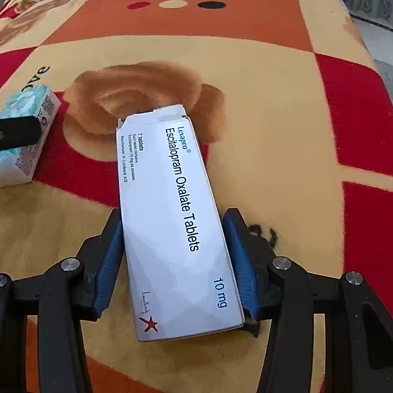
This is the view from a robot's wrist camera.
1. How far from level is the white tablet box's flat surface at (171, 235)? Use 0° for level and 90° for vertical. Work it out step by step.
Normal (right, down, forward): (-0.07, -0.43, -0.90)
Up: (-0.06, -0.43, -0.90)
Result: 1°
